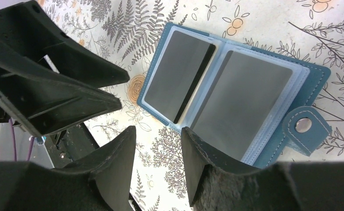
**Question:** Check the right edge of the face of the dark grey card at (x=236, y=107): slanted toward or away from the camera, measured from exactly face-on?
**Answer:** toward

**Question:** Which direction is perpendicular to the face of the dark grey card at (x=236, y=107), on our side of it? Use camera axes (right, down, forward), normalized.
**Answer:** (-0.54, -0.07, -0.84)

